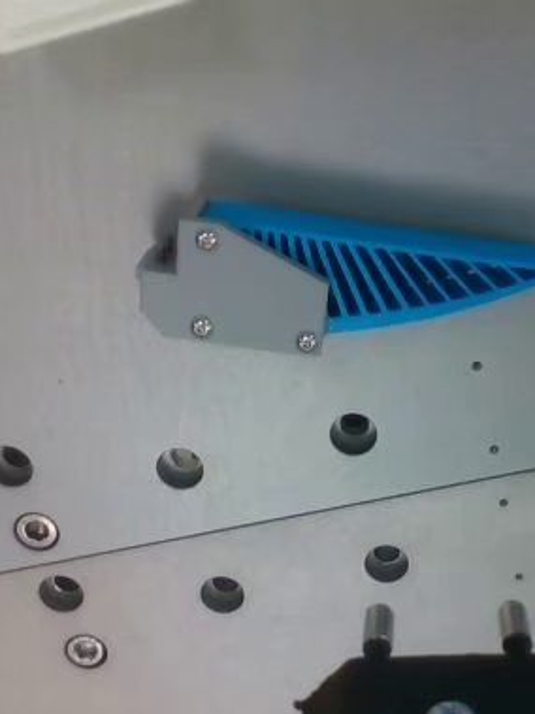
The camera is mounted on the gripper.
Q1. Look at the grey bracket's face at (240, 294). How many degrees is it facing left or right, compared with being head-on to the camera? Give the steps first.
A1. Normal (right, down, forward): [-0.09, 0.35, -0.93]
Result: left by 7 degrees

